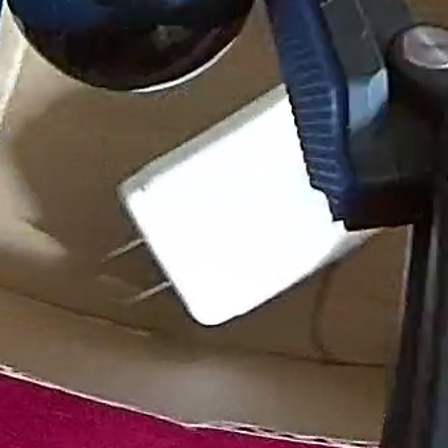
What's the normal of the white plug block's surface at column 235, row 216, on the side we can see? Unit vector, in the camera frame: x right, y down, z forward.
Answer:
(-0.20, -0.04, -0.98)
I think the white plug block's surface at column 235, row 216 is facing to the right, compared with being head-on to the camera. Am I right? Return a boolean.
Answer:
false
